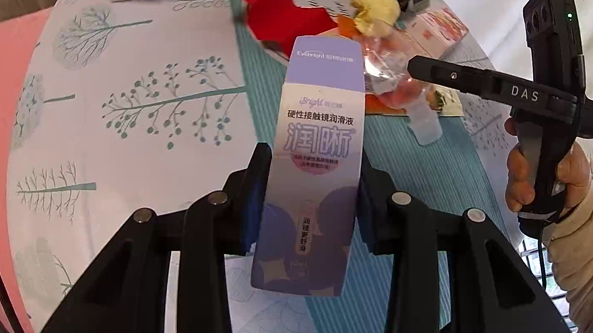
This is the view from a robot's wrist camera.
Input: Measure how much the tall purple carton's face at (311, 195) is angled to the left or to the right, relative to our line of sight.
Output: 4° to the right
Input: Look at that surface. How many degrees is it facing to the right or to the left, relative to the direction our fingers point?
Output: 2° to the right
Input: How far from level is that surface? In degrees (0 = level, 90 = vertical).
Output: 19°
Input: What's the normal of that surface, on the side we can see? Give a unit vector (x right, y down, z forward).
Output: x=0.01, y=-0.05, z=-1.00
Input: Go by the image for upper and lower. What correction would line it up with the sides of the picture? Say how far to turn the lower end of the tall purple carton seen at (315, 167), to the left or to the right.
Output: turn it 8° to the right
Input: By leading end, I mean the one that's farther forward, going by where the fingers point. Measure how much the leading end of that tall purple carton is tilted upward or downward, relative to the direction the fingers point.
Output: 53° upward
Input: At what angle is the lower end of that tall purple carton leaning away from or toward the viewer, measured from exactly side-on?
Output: 5° toward the viewer
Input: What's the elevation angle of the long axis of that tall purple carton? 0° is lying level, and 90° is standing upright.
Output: 15°
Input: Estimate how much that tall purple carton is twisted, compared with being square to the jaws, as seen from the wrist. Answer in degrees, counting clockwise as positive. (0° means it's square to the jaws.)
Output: 10
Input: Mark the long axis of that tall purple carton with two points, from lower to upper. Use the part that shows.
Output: (296, 296) and (331, 35)
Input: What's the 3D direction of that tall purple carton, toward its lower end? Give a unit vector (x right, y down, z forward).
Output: x=-0.15, y=0.99, z=-0.06
